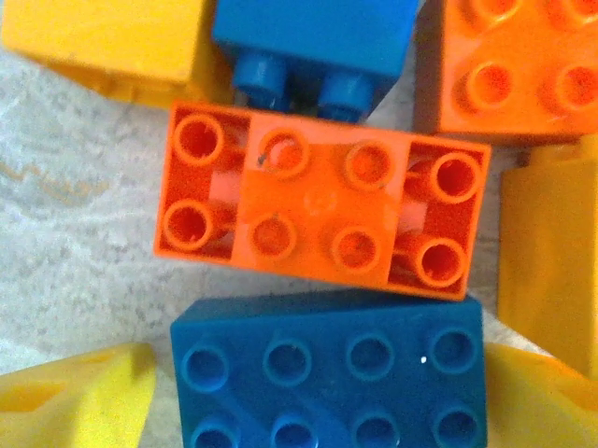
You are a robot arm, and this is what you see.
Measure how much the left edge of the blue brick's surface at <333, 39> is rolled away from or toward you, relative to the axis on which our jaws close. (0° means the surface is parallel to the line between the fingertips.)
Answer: 0°.
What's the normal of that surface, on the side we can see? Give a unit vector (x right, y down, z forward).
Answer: x=-0.03, y=0.08, z=-1.00
